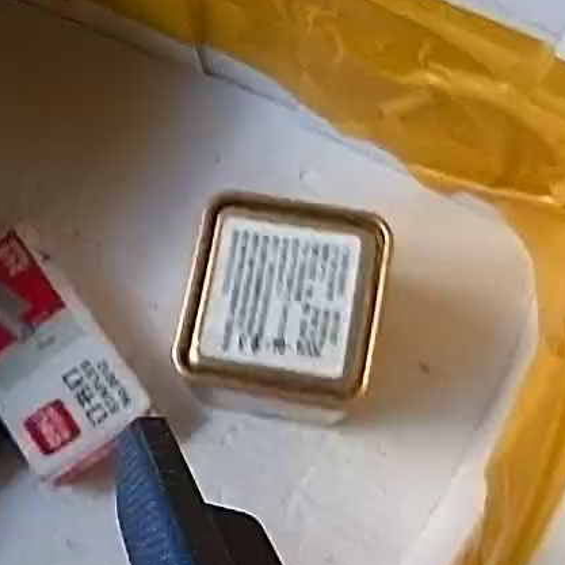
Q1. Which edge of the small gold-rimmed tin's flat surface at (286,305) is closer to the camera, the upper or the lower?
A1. the lower edge

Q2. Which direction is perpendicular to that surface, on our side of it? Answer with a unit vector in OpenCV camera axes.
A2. [0.03, -0.25, -0.97]

